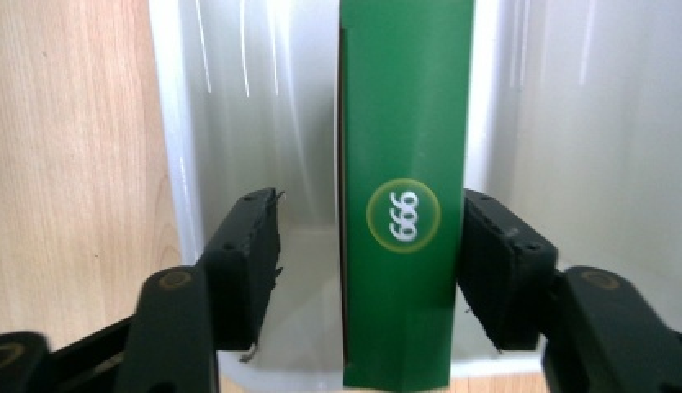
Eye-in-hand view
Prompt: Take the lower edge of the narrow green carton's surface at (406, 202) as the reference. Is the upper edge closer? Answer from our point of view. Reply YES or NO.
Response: YES

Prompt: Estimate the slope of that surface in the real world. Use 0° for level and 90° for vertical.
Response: 4°.

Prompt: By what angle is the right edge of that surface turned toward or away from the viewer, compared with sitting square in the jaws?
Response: 1° toward the viewer.

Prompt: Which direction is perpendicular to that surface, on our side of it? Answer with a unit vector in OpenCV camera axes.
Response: (0.00, 0.20, -0.98)

